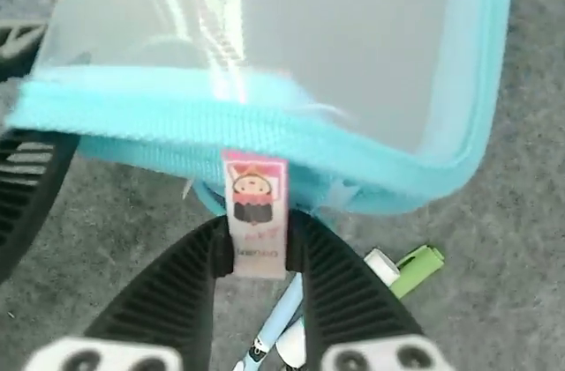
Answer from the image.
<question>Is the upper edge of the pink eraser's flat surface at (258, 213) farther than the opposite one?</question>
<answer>Nope.</answer>
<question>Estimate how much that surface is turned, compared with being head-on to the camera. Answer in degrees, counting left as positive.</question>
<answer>-3</answer>
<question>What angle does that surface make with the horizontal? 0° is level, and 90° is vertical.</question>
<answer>14°.</answer>
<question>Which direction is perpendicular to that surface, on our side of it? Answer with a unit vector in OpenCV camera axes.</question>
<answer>(0.09, 0.53, -0.85)</answer>
